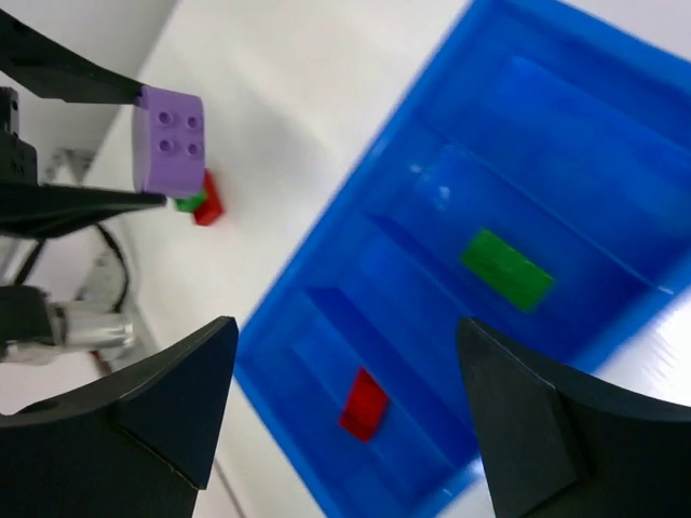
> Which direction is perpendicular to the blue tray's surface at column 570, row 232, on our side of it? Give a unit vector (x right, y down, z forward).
(-0.54, -0.05, -0.84)
